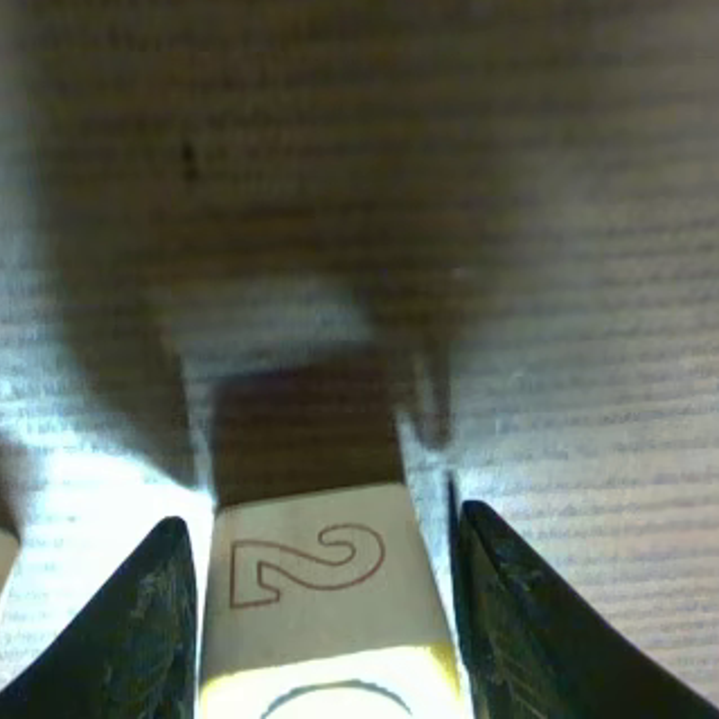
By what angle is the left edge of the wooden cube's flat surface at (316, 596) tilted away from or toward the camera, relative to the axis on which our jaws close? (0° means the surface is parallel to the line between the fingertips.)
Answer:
Away by 6°
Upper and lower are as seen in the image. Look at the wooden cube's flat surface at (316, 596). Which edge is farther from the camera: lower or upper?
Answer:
Upper
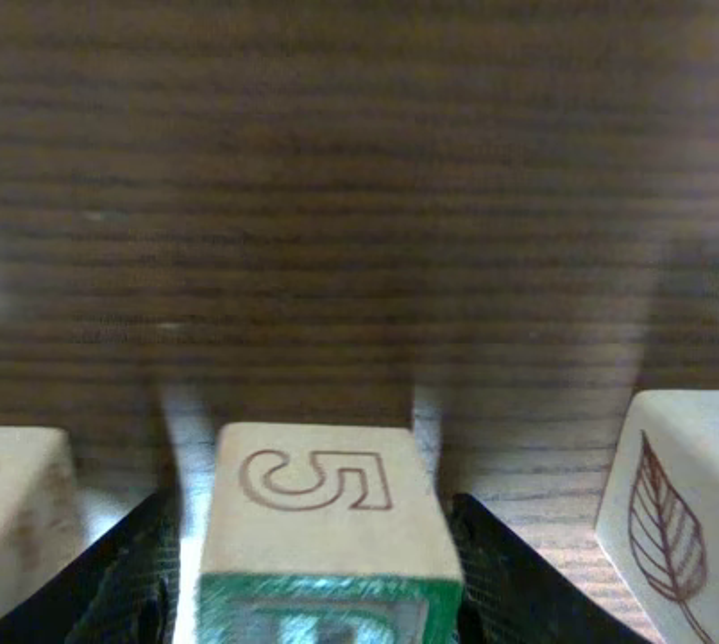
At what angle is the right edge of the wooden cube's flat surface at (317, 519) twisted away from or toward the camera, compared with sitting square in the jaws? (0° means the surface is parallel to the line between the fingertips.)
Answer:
Away by 3°
